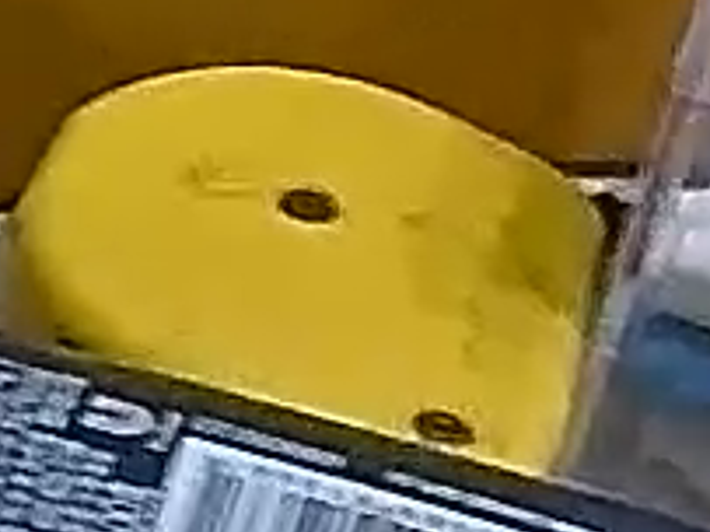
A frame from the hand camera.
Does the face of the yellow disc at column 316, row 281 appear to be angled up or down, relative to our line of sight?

up

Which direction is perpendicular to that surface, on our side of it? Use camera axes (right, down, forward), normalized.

(0.23, -0.66, -0.71)

